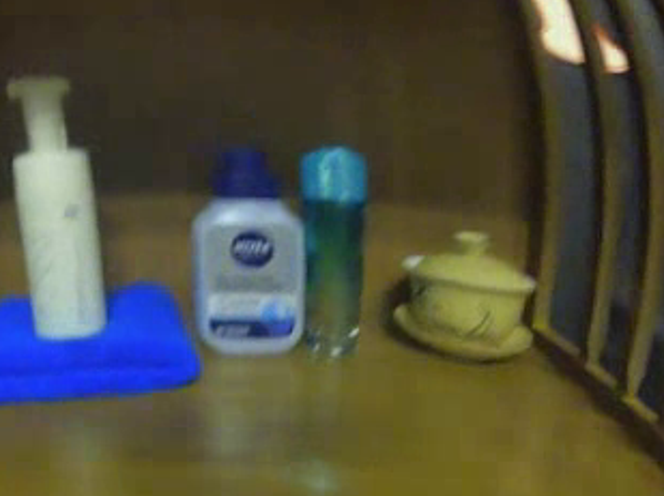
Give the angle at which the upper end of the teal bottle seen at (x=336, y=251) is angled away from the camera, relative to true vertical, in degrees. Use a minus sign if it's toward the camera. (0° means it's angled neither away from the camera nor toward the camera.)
3

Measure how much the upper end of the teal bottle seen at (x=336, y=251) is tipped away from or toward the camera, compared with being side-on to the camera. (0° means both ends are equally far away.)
13° toward.

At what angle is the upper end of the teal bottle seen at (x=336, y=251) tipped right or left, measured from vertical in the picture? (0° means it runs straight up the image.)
0°.

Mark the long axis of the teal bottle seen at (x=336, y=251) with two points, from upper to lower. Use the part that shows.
(x=333, y=145) and (x=332, y=357)

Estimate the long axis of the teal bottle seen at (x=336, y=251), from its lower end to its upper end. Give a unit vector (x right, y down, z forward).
x=0.05, y=-0.97, z=-0.22

